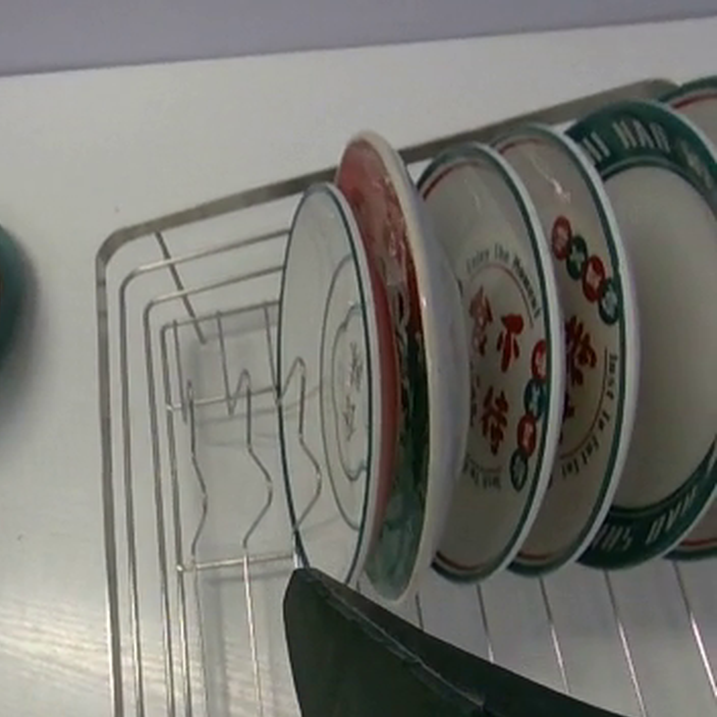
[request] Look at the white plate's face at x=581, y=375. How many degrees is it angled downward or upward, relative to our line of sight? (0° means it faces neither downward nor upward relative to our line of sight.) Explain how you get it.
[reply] Normal (right, down, forward): (-0.97, 0.06, -0.25)
Result: 6° downward
